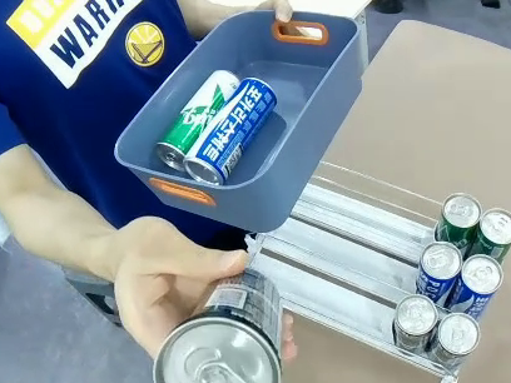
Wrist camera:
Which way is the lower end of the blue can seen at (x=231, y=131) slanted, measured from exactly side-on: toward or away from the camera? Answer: Toward the camera.
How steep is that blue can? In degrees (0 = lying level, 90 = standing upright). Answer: 1°.
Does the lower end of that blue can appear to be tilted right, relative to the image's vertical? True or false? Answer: False.
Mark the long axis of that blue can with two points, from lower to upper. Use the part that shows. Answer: (x=197, y=180) and (x=265, y=83)
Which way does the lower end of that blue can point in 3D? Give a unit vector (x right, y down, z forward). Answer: x=-0.47, y=0.79, z=-0.40
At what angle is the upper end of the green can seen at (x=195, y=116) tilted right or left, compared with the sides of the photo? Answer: Right by 37°.
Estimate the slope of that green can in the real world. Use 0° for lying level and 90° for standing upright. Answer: 3°.
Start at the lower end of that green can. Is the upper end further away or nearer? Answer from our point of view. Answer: Further away.
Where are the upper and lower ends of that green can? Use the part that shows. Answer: (x=230, y=71) and (x=163, y=161)
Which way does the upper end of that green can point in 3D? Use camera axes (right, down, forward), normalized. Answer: x=0.45, y=-0.78, z=0.44
